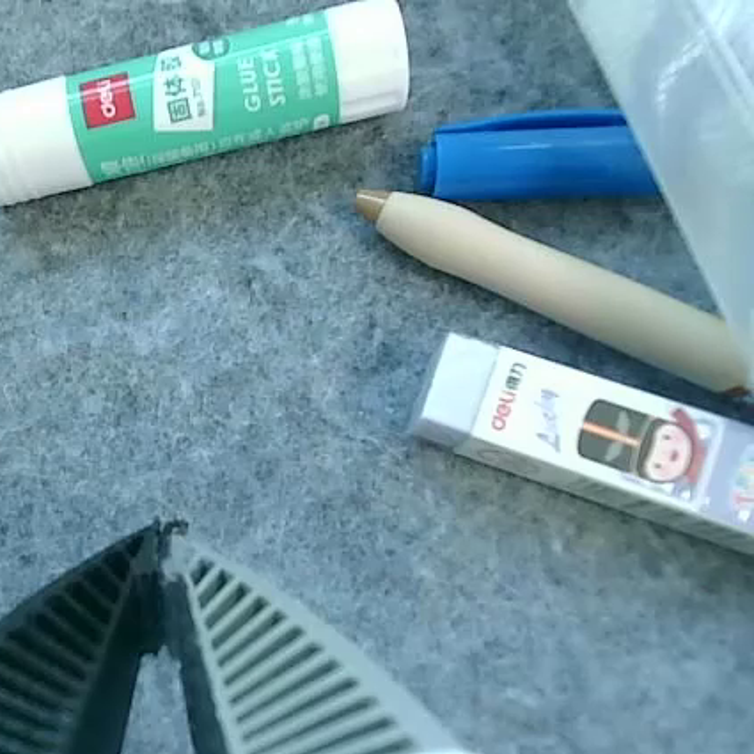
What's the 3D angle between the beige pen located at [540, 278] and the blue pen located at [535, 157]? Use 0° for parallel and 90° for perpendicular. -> 29 degrees
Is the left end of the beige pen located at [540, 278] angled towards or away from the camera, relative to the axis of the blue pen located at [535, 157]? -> away
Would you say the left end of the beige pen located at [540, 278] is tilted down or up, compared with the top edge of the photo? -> up
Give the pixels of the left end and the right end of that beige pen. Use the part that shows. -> [356, 196] and [750, 374]
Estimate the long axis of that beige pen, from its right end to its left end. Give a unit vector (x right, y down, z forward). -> x=-0.89, y=-0.46, z=0.04
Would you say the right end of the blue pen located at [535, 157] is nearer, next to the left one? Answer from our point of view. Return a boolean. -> false
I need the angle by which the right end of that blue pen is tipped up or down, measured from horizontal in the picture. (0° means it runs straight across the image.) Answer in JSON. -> {"direction": "up", "degrees": 3}
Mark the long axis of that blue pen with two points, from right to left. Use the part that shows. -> [662, 151] and [419, 164]
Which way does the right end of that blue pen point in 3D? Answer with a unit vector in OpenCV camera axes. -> x=1.00, y=-0.01, z=0.07
